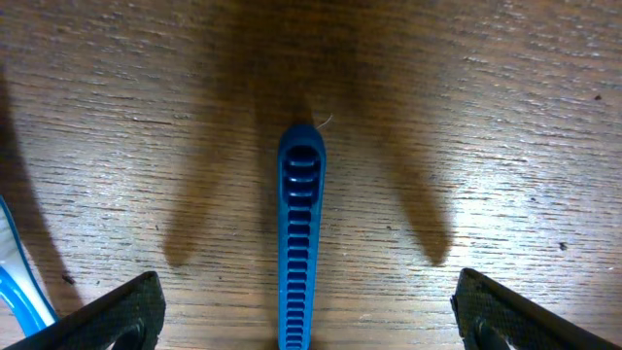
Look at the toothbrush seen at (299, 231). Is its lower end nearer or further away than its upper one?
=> further away
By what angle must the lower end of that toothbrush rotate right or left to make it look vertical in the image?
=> turn it 1° right
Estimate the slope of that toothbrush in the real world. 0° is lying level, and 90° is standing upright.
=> 1°
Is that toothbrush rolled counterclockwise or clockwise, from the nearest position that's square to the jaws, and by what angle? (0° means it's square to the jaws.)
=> 2° clockwise
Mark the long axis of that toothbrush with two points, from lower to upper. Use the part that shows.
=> (297, 349) and (302, 125)
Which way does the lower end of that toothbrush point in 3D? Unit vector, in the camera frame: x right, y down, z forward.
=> x=-0.04, y=0.84, z=0.54
